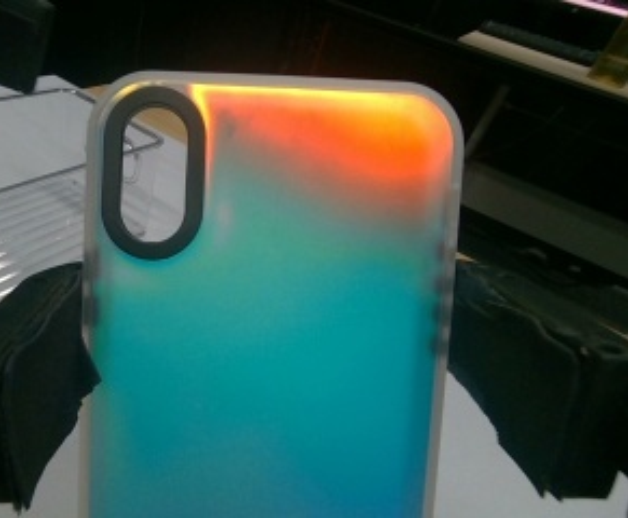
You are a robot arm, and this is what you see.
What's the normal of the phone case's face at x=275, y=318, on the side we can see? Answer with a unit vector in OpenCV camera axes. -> (0.19, 0.08, -0.98)
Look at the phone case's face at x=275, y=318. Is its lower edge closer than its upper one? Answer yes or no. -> no
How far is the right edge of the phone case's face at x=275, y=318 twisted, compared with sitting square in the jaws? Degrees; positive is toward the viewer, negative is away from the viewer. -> 0
